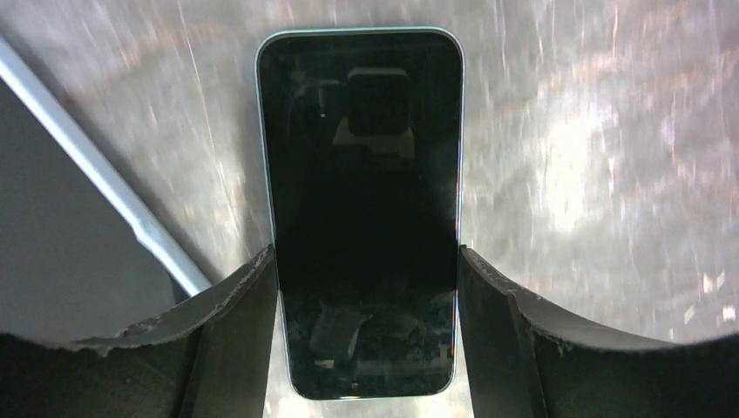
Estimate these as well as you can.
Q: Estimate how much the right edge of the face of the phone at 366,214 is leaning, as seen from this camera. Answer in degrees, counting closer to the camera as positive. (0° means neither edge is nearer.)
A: -2
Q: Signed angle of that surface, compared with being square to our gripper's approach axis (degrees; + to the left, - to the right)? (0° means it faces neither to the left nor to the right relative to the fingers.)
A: -3
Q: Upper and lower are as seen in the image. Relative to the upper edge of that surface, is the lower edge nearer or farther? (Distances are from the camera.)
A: Farther.
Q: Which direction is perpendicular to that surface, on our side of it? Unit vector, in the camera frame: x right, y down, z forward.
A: (0.04, 0.25, -0.97)
